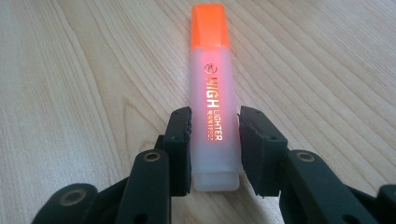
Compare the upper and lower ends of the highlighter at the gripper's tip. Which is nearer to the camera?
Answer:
lower
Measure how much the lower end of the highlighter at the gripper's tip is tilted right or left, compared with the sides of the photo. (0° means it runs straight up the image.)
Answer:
3 degrees right
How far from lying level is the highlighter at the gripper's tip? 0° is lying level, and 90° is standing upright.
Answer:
3 degrees
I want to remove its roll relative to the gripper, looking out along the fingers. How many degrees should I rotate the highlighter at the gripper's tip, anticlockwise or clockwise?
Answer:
turn it 2 degrees clockwise
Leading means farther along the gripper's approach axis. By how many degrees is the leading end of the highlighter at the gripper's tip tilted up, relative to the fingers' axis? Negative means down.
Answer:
50
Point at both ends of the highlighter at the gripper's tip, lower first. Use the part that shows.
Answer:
[217, 191] and [207, 4]
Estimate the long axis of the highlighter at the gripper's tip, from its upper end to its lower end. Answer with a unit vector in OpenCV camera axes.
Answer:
[0.02, 0.93, -0.37]
